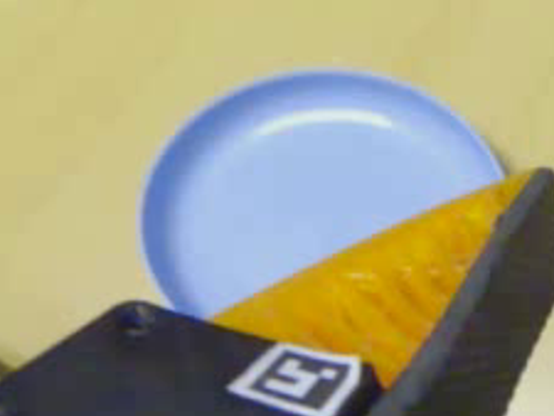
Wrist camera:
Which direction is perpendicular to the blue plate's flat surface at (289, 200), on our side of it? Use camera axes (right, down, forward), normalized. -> (-0.33, -0.36, -0.87)
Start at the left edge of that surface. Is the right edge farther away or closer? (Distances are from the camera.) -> closer
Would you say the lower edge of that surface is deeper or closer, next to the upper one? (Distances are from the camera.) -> closer
